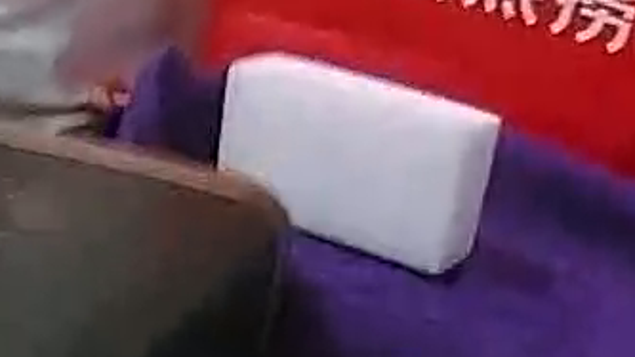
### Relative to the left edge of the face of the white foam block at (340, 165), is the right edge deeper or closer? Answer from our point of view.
Closer.

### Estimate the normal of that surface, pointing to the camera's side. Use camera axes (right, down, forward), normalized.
x=-0.41, y=0.13, z=-0.90

